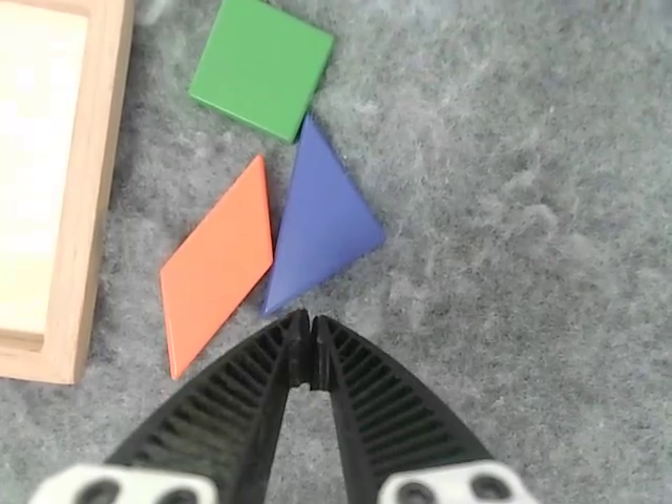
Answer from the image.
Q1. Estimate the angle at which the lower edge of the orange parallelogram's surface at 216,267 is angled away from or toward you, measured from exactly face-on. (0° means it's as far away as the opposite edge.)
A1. away from me by 4°

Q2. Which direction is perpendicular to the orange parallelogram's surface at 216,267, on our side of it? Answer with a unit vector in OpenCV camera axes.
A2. (0.04, 0.04, -1.00)

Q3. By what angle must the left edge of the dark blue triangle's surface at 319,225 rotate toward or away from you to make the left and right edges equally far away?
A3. turn it away from me by 2°

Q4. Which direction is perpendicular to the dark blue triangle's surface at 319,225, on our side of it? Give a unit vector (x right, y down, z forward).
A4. (0.07, 0.04, -1.00)

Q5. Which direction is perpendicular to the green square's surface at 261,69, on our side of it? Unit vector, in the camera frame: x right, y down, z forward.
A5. (0.09, 0.10, -0.99)

